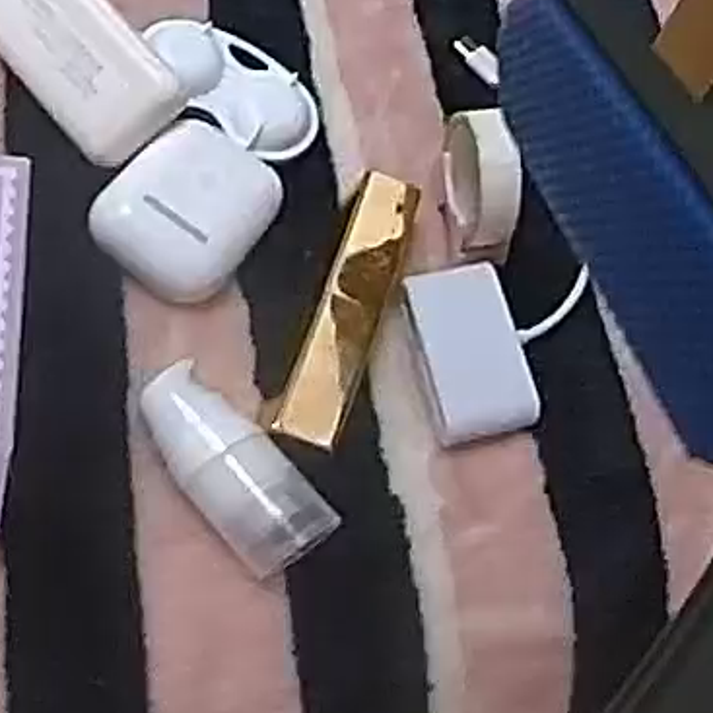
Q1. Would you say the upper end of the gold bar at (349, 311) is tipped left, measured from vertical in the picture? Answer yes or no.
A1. no

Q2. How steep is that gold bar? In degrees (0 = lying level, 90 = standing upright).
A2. 2 deg

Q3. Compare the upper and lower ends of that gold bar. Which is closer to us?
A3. lower

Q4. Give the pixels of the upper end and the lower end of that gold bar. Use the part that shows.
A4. (396, 177) and (297, 443)

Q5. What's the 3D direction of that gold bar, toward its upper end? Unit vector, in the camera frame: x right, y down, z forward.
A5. [0.28, -0.86, 0.42]

